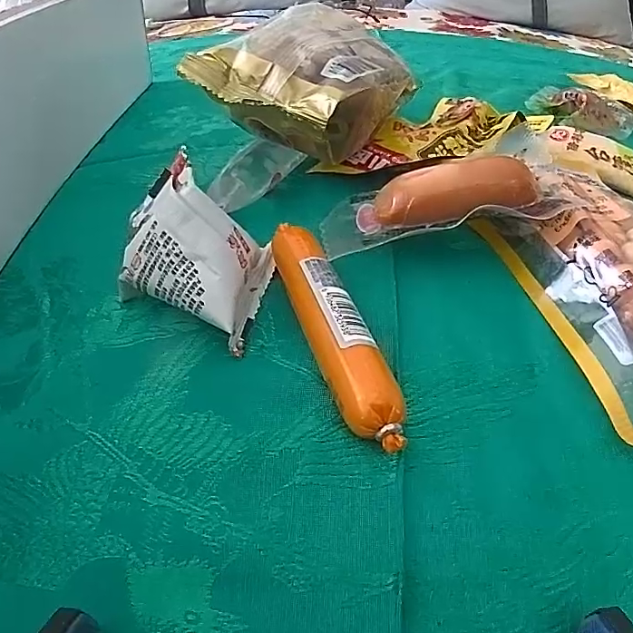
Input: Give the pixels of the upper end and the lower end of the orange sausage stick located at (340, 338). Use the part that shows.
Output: (282, 224) and (395, 453)
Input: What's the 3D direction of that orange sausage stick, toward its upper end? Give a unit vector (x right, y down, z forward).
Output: x=-0.30, y=-0.64, z=0.70
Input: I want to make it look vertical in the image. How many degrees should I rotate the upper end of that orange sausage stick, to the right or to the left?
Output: turn it 26° right
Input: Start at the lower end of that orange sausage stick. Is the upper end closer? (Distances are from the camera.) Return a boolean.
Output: false
